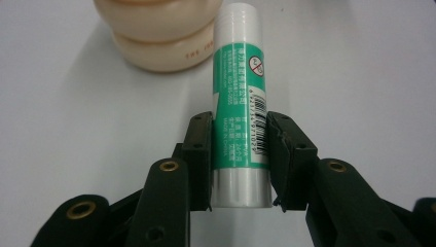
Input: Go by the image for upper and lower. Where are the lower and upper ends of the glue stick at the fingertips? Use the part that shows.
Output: (240, 207) and (237, 3)
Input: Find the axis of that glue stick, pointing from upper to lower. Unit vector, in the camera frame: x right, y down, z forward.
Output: x=-0.01, y=0.96, z=-0.26
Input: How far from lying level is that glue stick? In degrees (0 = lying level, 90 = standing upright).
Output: 15°
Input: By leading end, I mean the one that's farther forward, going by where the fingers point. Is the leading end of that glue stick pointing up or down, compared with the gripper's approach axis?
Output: up
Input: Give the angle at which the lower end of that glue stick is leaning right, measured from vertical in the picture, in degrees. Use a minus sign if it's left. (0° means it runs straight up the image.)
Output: 1
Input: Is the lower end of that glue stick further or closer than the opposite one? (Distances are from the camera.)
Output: closer
